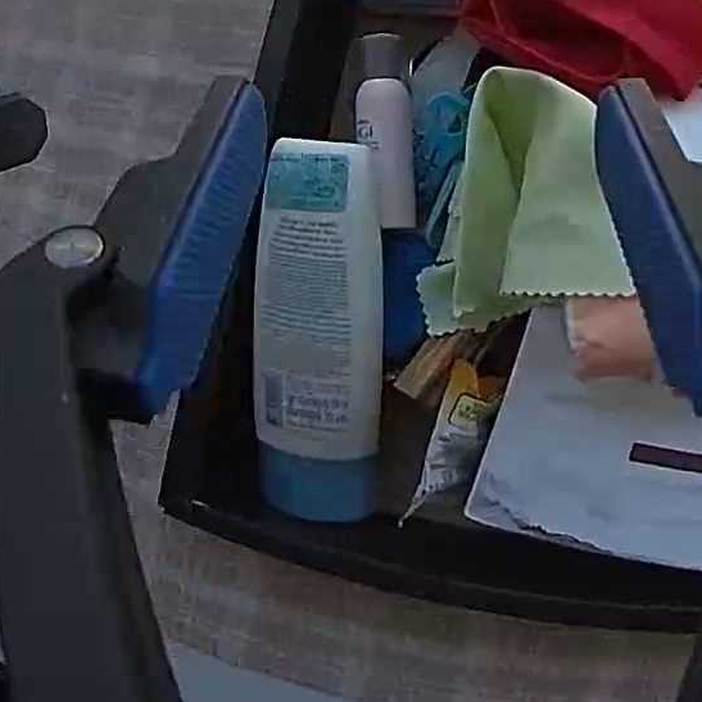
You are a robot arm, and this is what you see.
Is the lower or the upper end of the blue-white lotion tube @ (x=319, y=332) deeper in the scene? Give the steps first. Ends: upper (x=327, y=140); lower (x=316, y=521)
Axis, lower to upper (right, down, forward): (0.04, -0.97, -0.26)
Result: lower
